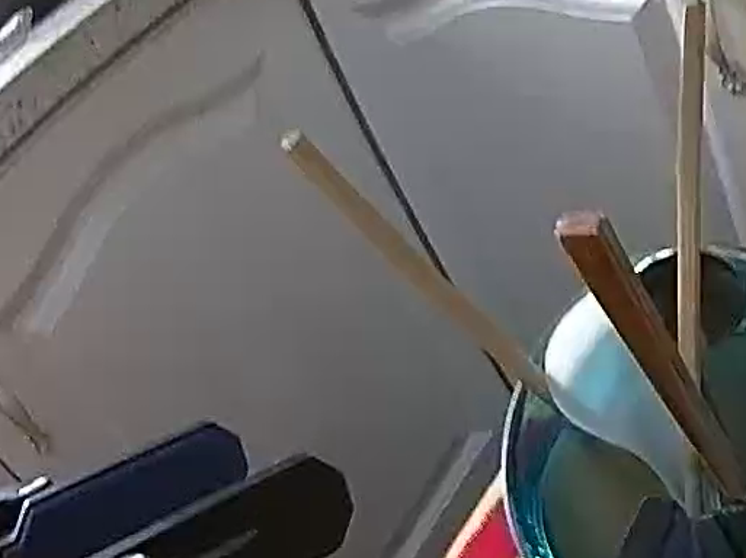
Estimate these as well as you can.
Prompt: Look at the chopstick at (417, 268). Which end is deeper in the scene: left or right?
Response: right

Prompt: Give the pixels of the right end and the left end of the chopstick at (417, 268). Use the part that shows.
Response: (556, 399) and (284, 133)

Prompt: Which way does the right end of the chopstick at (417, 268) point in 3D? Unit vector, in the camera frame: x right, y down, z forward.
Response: [0.71, 0.65, 0.27]

